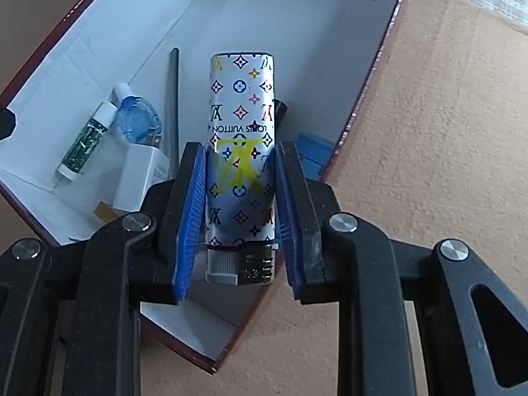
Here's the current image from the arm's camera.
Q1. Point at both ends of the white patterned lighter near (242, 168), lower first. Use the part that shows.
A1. (240, 284) and (245, 52)

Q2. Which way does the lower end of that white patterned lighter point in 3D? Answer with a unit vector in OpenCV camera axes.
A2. x=-0.01, y=1.00, z=0.00

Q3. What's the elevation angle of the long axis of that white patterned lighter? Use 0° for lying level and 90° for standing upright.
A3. 13 deg

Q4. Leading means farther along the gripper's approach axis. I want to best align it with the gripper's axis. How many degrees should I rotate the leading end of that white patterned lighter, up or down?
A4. turn it 54 deg down

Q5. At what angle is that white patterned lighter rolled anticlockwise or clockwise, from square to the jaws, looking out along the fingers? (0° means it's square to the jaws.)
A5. 1 deg clockwise

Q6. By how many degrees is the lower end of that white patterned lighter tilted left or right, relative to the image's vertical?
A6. 1 deg left

